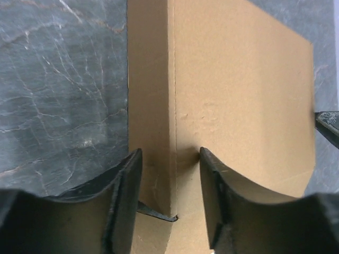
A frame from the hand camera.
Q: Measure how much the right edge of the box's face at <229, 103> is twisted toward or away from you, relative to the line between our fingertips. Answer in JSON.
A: {"direction": "away", "degrees": 39}
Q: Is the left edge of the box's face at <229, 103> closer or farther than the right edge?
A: closer
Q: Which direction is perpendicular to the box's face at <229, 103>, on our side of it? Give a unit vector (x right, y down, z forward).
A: x=0.61, y=0.00, z=-0.79
